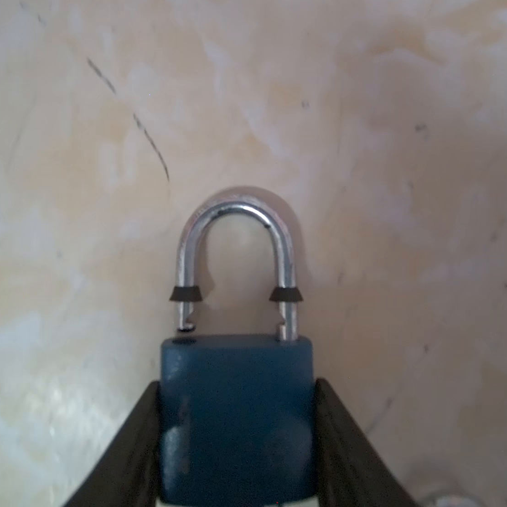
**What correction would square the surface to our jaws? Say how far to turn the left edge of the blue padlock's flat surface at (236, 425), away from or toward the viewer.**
turn it away from the viewer by 1°

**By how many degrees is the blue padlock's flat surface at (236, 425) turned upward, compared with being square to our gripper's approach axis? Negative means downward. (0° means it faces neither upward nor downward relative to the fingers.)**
35

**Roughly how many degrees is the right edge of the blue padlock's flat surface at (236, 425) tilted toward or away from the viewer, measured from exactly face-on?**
away by 3°

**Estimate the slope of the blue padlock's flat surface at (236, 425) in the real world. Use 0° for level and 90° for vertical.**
5°

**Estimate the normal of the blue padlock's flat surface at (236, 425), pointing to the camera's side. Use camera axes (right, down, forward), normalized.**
(0.10, -0.06, -0.99)

